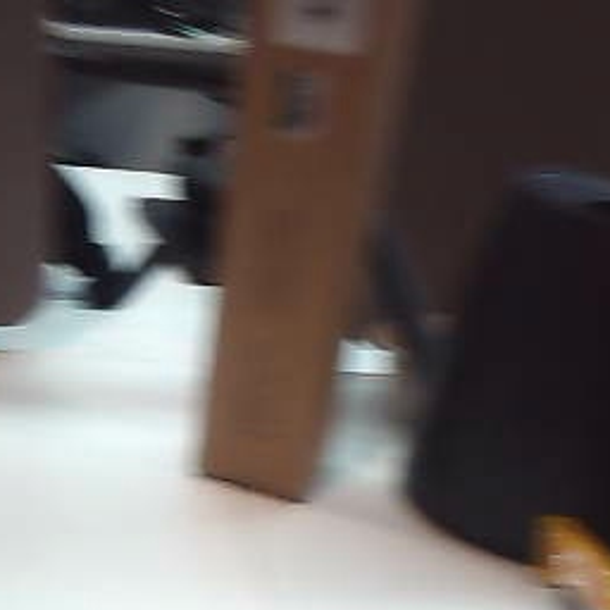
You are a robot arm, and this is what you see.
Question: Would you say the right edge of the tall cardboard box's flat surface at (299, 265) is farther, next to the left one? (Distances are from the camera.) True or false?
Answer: false

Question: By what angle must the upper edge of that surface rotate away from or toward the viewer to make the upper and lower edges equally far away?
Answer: turn it away from the viewer by 12 deg

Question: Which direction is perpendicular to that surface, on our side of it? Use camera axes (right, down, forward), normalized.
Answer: (-0.21, 0.23, -0.95)

